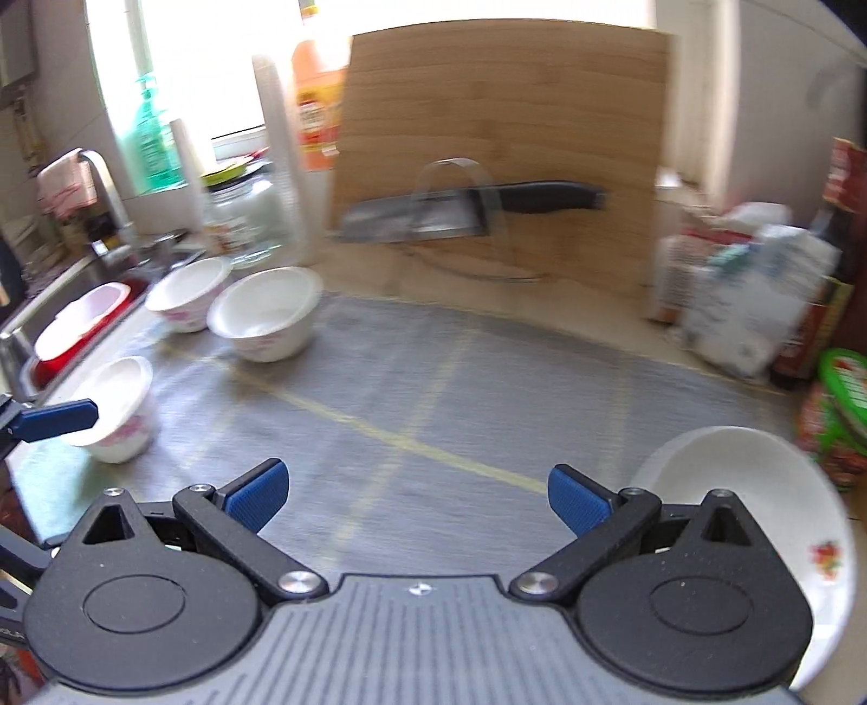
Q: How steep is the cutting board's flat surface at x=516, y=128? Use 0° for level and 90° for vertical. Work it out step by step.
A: Normal (right, down, forward): (-0.50, 0.28, -0.82)
Up: (-0.08, -0.74, -0.66)
Result: 68 degrees
